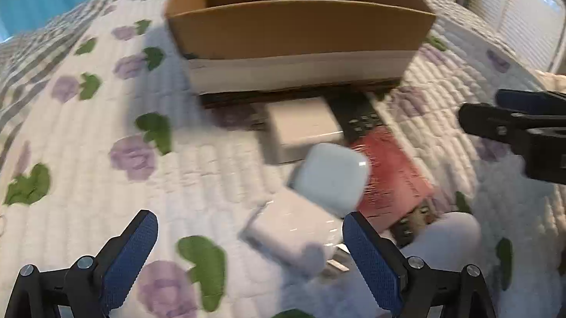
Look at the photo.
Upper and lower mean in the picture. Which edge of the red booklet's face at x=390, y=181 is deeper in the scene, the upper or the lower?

Upper

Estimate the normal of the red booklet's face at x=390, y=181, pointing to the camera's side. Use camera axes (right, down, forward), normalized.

[-0.22, -0.41, -0.88]

